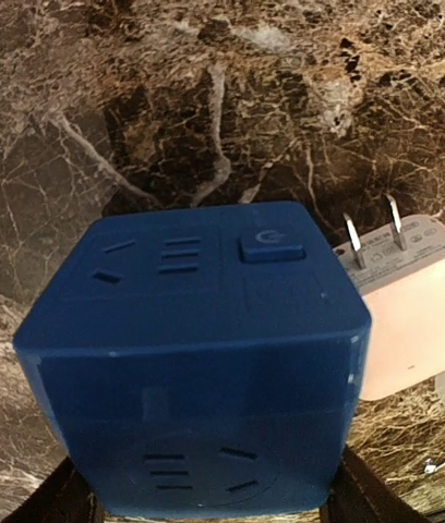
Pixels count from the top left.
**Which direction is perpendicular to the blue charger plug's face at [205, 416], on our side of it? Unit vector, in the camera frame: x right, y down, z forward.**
(0.01, 0.43, -0.90)

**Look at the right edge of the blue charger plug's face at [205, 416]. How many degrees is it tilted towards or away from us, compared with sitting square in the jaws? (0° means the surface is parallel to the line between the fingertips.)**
towards by 2°

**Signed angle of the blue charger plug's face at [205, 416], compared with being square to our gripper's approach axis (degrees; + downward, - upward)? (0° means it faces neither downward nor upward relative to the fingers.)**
2

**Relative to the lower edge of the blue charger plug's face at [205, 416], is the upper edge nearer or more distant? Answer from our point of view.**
nearer

